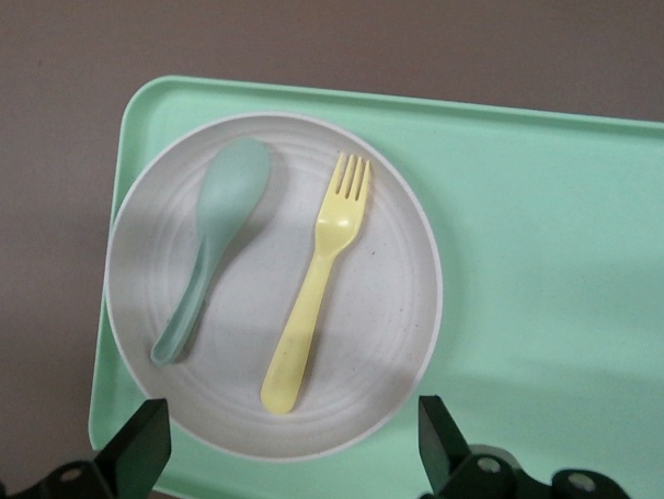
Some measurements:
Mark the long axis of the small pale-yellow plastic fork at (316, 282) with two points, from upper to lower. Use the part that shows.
(360, 157) and (270, 412)
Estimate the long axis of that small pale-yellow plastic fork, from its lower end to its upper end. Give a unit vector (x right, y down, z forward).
[0.33, -0.94, -0.11]
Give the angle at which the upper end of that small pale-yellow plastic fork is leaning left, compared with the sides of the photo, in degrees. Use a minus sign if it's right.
-20
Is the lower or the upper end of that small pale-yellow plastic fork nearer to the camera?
the upper end
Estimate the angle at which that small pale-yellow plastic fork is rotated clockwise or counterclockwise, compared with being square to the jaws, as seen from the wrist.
20° clockwise
